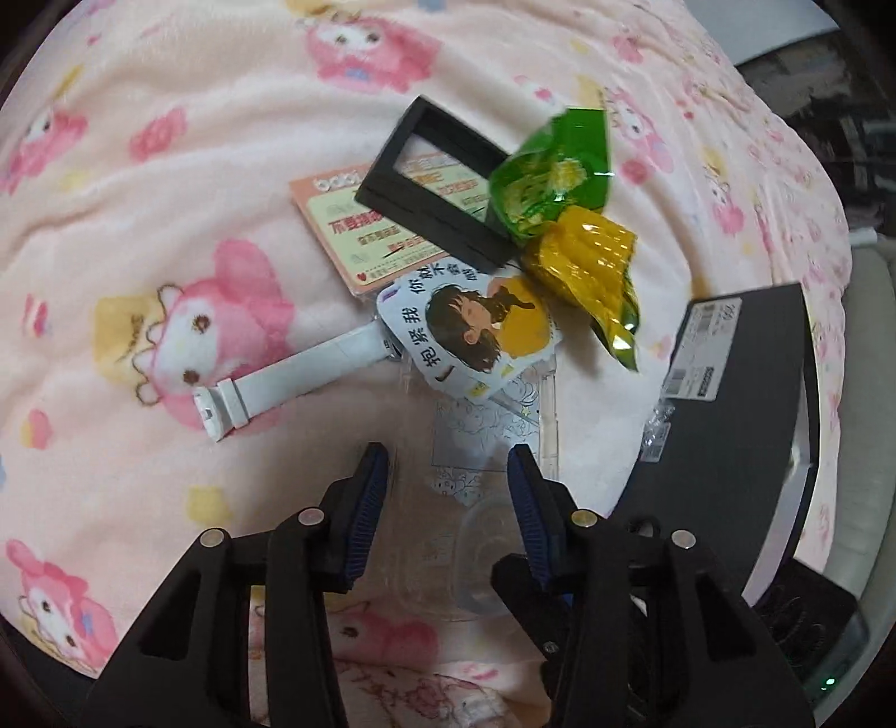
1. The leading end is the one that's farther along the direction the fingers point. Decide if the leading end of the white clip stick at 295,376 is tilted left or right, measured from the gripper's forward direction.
Right.
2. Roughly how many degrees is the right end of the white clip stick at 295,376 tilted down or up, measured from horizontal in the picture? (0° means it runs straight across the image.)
Up by 25 degrees.
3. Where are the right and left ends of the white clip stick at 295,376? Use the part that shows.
392,334 and 202,421
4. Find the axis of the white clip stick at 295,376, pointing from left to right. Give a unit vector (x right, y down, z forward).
[0.84, -0.40, 0.36]
